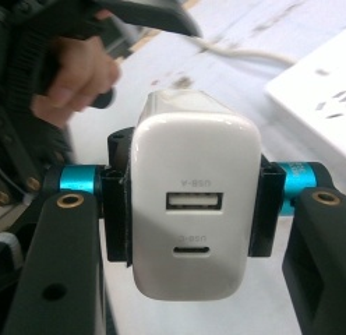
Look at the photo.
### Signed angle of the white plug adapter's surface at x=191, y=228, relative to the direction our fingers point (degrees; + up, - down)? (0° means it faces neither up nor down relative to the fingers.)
-1

